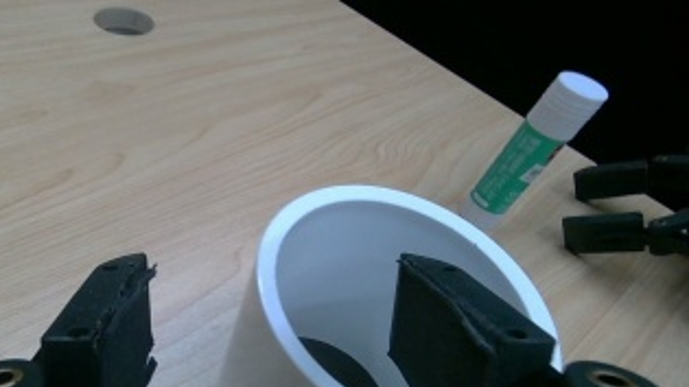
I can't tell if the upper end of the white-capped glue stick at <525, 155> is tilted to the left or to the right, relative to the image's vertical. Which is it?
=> To the right
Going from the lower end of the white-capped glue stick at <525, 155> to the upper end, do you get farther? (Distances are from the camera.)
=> No
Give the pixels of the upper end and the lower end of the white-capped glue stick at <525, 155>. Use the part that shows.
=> <590, 78> and <470, 221>
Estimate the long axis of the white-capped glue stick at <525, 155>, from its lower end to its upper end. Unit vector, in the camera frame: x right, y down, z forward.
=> (0.34, -0.71, -0.62)
